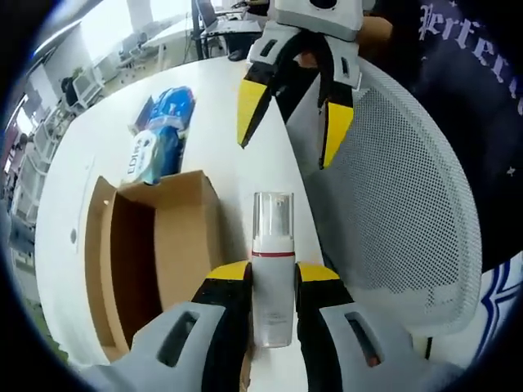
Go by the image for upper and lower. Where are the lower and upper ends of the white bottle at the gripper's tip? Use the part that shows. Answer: (274,347) and (272,192)
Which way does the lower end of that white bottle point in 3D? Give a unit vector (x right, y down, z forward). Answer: [0.00, 0.98, -0.21]
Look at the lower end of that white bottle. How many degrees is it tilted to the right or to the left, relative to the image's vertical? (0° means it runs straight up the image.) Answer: 1 deg right
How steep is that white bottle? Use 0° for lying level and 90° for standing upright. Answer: 11 deg
